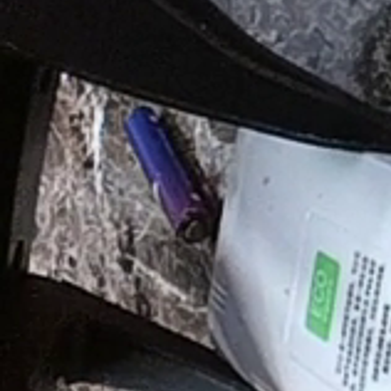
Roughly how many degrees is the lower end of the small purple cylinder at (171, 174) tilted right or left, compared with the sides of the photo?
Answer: Right by 29 degrees
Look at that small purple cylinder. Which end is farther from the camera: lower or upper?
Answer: Upper
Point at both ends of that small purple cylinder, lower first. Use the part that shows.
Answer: (209, 239) and (136, 106)
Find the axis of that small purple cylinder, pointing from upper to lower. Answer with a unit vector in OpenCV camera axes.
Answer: (0.41, 0.67, -0.62)
